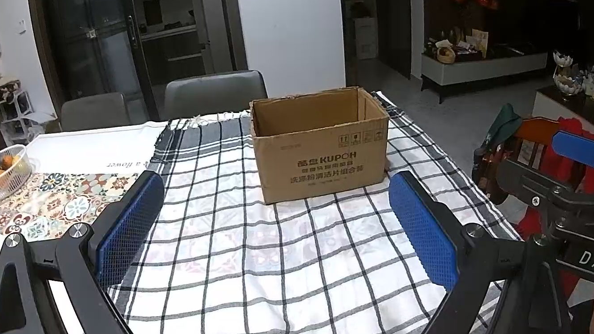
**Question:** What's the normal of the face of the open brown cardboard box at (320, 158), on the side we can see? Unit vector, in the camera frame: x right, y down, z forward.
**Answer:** (0.15, 0.62, -0.77)

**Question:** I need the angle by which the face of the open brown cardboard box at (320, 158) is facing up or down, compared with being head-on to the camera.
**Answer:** 38° down

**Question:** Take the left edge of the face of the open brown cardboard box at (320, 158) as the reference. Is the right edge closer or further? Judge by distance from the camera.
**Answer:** further

